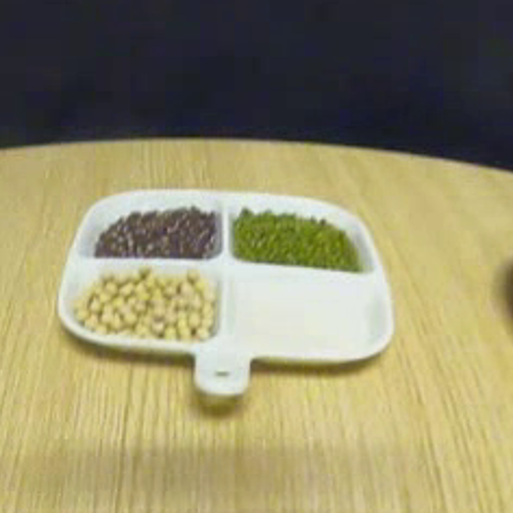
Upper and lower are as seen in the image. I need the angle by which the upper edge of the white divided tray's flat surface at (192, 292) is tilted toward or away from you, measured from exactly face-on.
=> Away by 53°
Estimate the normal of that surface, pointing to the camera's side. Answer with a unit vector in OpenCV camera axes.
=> x=0.03, y=-0.84, z=-0.55
